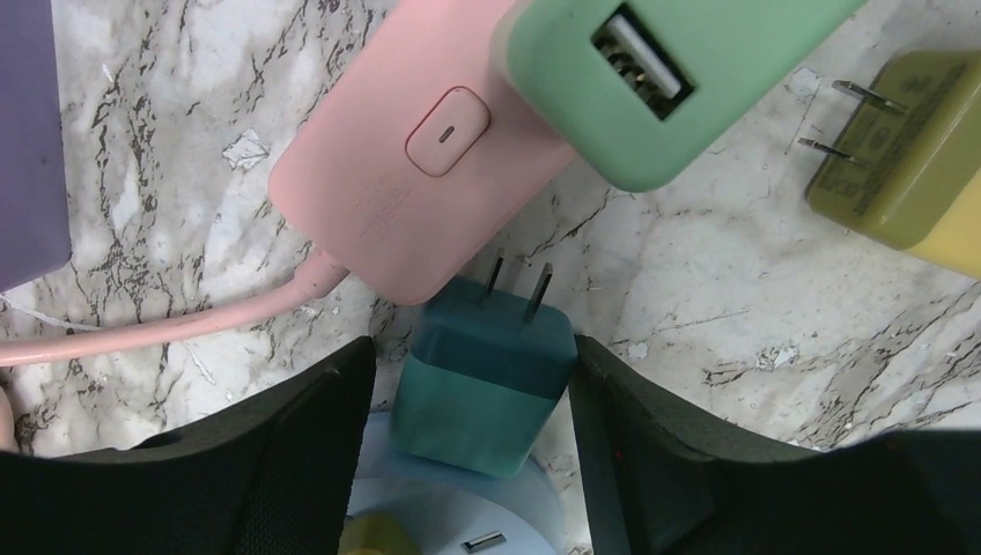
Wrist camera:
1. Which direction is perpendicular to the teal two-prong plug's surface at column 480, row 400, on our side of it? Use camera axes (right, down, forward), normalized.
x=0.00, y=0.39, z=-0.92
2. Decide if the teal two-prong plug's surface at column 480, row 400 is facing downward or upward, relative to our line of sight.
downward
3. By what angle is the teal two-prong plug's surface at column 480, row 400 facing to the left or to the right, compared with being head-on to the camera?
to the left by 1 degree
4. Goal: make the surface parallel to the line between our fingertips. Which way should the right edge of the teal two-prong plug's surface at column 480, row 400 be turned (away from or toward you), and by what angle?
0 degrees
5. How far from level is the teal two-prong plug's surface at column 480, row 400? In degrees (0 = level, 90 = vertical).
0 degrees
